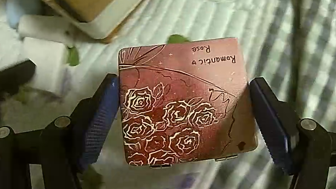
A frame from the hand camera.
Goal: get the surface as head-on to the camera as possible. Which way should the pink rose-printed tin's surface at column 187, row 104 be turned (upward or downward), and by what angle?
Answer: turn it 6 deg down
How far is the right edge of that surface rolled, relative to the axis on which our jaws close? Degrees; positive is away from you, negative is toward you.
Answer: -1
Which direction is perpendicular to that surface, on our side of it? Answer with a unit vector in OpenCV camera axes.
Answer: (-0.08, -0.15, -0.98)
